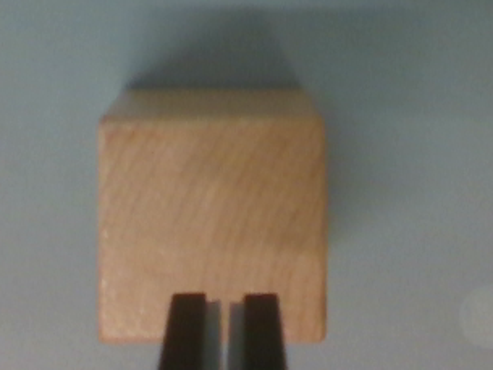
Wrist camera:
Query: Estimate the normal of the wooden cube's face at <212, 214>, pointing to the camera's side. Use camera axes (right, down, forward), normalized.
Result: [0.02, 0.22, -0.97]
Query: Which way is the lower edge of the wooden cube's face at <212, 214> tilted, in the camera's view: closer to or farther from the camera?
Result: farther
